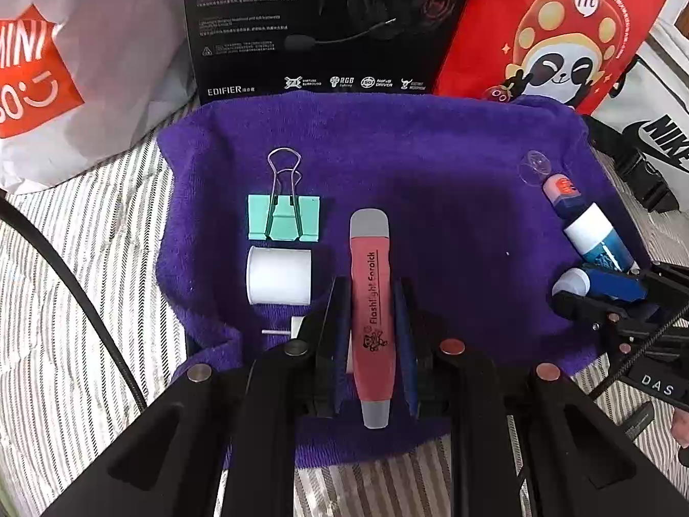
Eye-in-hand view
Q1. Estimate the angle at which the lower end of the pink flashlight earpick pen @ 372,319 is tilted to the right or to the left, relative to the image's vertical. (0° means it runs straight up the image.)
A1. 3° to the right

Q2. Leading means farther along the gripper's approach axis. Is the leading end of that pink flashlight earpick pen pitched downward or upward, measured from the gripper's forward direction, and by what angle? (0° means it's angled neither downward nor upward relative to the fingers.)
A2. 49° upward

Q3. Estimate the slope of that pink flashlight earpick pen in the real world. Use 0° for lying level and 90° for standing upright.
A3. 6°

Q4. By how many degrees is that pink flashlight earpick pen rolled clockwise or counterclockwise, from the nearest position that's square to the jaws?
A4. 3° counterclockwise

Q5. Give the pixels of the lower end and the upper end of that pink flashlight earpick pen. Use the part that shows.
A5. 377,429 and 367,208

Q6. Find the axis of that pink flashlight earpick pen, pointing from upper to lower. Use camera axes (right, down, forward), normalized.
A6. [0.01, 0.96, -0.28]

